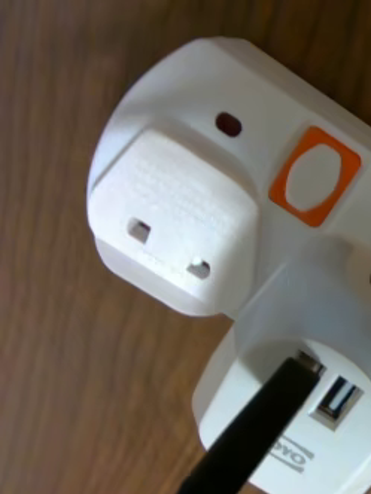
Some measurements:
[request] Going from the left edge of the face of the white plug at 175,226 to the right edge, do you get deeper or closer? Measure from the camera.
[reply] closer
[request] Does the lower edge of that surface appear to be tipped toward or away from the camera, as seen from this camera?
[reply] away
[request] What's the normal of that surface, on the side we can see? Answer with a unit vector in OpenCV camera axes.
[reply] (-0.58, 0.38, -0.72)
